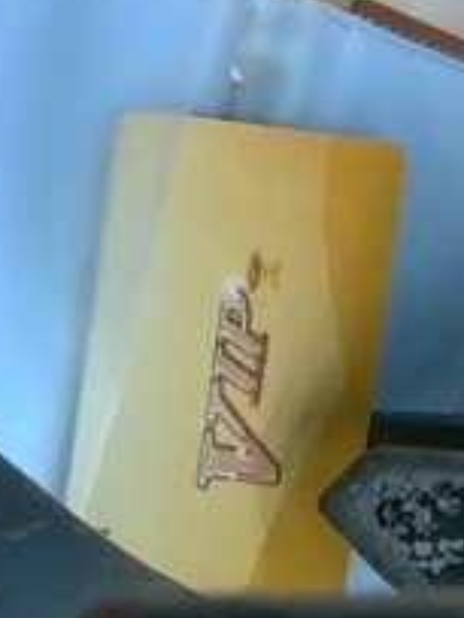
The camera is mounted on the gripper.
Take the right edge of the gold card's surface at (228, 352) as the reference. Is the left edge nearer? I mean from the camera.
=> yes
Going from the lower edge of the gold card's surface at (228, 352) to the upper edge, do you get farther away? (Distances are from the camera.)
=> no
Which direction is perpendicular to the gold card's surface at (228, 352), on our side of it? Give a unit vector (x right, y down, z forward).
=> (0.66, 0.18, -0.73)
